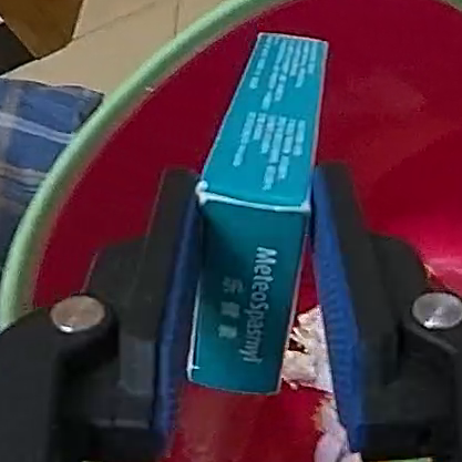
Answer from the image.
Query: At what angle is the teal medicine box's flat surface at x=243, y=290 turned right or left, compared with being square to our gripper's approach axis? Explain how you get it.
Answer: Normal (right, down, forward): [-0.07, 0.51, -0.86]
Fingers: [0.02, -0.55, 0.84]
Result: left by 3°
